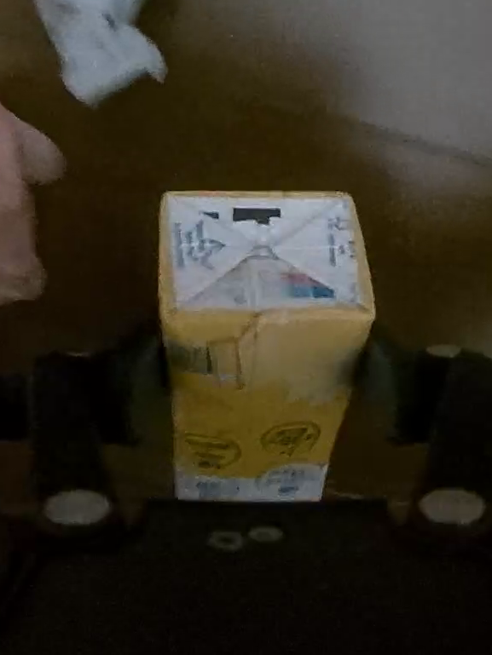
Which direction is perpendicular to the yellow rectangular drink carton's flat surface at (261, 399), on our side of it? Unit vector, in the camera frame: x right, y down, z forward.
[0.02, 0.72, -0.70]
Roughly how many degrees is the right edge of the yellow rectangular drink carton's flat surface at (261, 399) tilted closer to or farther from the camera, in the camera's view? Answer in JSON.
{"direction": "farther", "degrees": 4}
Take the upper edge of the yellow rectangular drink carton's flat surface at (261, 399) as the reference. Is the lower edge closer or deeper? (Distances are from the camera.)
deeper
